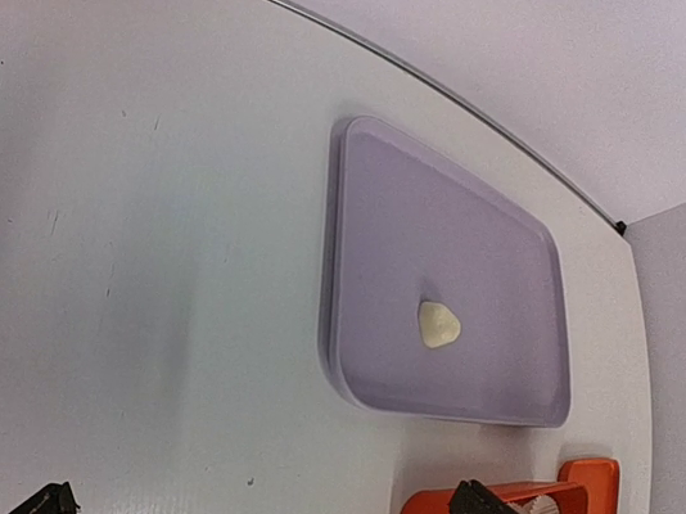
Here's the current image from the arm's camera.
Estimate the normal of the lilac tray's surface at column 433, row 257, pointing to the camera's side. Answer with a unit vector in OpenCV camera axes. x=0.59, y=-0.30, z=-0.75
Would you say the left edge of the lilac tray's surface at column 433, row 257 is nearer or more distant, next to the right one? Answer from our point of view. Nearer.
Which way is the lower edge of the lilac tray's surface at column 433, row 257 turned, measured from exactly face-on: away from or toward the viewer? Toward.
